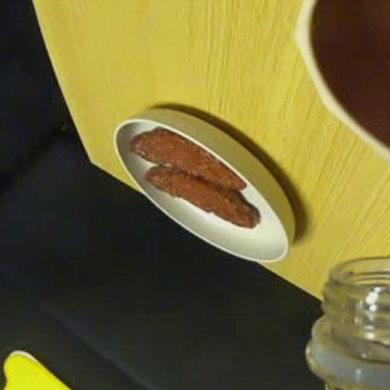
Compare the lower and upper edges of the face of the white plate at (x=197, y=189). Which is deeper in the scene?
The lower edge.

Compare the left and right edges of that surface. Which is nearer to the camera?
The right edge.

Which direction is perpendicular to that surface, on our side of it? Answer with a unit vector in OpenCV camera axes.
[-0.60, 0.70, -0.38]

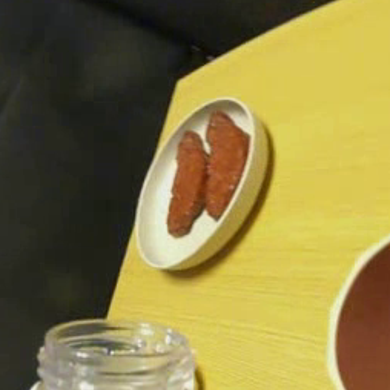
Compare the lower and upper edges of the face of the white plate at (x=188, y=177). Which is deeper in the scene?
The upper edge.

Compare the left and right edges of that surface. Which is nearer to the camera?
The right edge.

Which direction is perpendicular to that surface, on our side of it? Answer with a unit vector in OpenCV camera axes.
[-0.79, -0.40, -0.46]

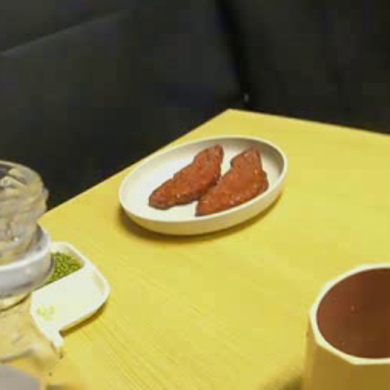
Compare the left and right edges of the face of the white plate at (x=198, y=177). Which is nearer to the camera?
The right edge.

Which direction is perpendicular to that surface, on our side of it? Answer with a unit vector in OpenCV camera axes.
[-0.18, -0.85, -0.49]

